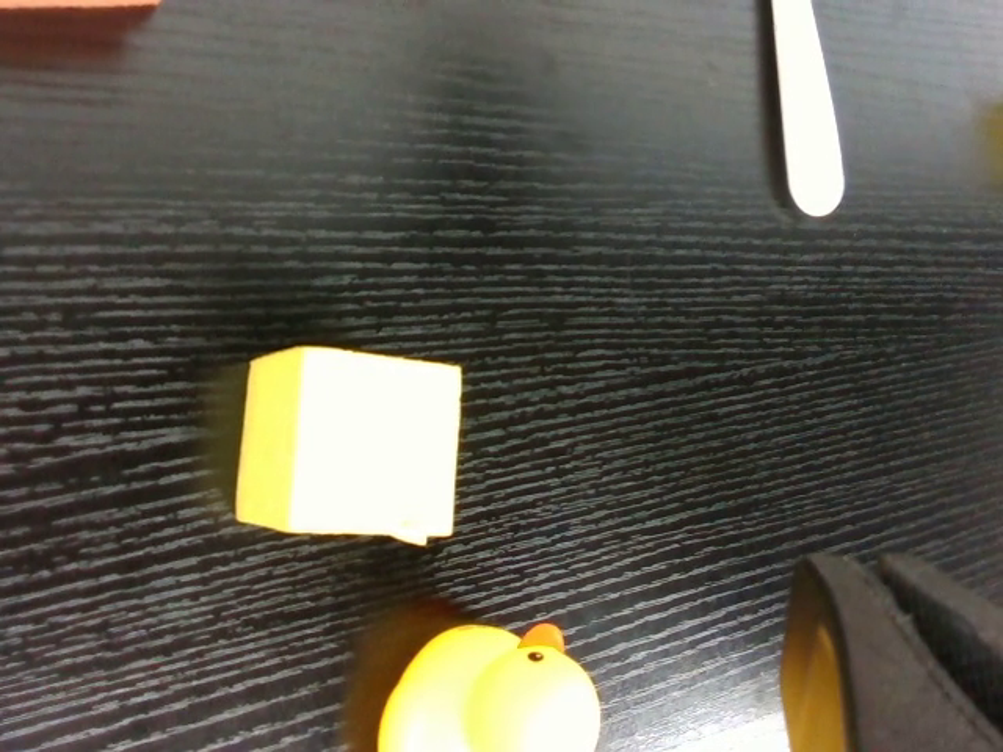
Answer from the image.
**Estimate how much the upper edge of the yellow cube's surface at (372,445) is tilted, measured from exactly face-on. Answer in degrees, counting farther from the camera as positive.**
3

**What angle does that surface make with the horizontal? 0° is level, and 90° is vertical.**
0°.

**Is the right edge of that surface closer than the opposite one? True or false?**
False.

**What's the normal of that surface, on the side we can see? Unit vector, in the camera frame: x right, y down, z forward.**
x=0.50, y=-0.11, z=-0.86

